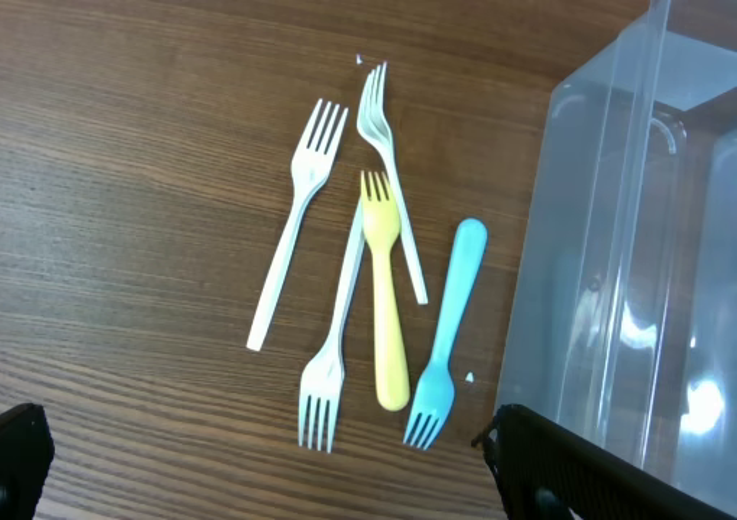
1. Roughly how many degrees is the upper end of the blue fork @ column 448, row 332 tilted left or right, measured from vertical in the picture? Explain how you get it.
Ends: upper column 474, row 218; lower column 420, row 449
Result: 13° right
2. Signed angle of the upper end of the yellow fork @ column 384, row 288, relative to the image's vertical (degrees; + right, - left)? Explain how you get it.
Ends: upper column 376, row 170; lower column 393, row 410
Result: -4
